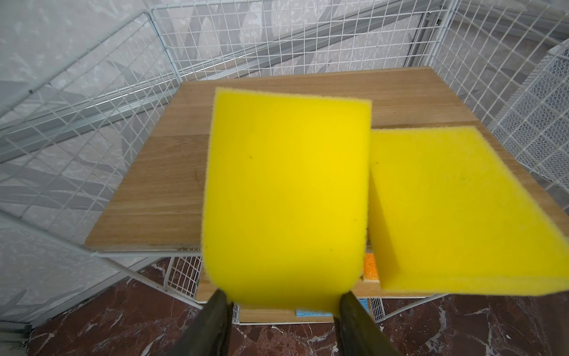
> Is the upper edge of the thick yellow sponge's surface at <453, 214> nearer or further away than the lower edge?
further away
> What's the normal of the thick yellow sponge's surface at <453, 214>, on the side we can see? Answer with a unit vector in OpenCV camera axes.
[-0.06, -0.60, -0.80]
